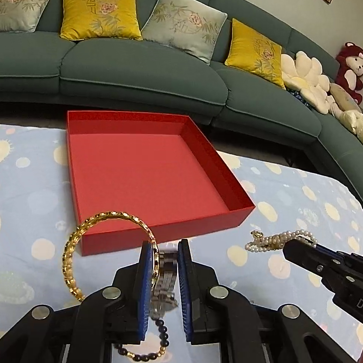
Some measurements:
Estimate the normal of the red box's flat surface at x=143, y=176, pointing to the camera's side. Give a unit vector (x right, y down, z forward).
x=0.34, y=-0.68, z=-0.65
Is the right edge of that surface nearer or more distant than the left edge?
more distant
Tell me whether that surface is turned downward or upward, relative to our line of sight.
up
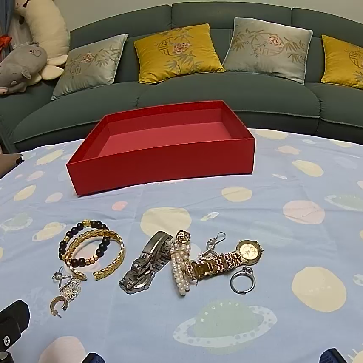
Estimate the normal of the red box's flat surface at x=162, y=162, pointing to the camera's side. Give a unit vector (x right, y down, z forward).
x=0.04, y=0.50, z=-0.86
